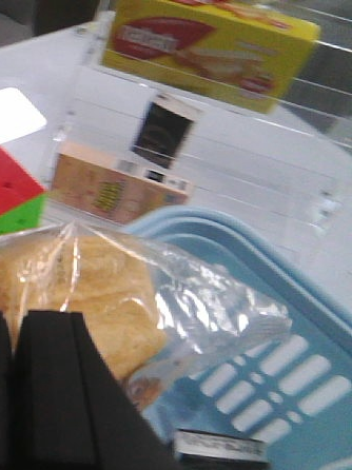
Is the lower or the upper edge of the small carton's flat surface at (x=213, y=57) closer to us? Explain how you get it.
Normal (right, down, forward): x=-0.18, y=0.71, z=-0.69
Result: the upper edge
